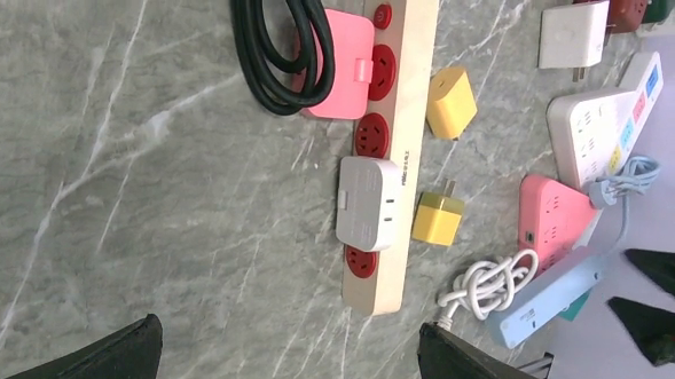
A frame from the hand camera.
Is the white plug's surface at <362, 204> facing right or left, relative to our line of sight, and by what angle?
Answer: Left by 55 degrees
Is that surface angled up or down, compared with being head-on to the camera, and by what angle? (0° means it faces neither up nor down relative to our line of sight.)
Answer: Down by 4 degrees
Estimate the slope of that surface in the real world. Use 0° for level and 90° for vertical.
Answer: 80 degrees
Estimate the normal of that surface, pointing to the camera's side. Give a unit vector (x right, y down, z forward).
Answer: x=-0.84, y=0.03, z=-0.53
